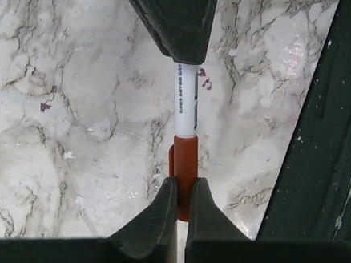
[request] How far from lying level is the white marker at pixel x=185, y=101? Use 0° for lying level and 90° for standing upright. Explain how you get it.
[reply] Ends: upper x=186, y=63; lower x=185, y=137
Axis, lower to upper (right, down, forward): (-0.01, -0.95, -0.32)
Up: (-0.06, -0.04, -1.00)
Result: 21°
